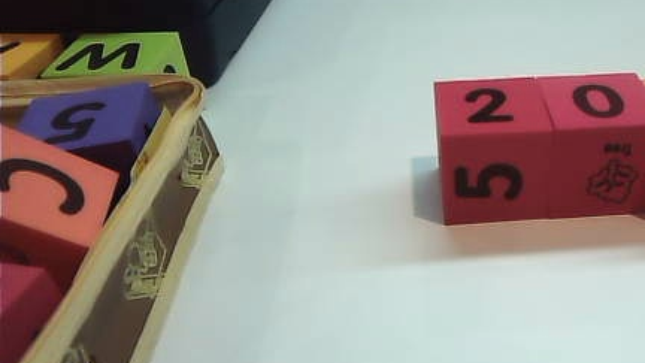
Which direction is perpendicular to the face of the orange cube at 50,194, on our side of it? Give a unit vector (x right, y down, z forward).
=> (0.48, -0.72, -0.50)
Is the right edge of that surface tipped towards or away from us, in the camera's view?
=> Away
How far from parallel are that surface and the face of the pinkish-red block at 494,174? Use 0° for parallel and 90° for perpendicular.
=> 86 degrees
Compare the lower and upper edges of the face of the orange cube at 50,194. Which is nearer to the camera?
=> Lower
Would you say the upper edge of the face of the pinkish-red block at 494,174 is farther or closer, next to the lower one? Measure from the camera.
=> Closer
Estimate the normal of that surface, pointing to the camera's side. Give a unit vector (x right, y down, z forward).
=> (-0.09, 0.59, -0.80)
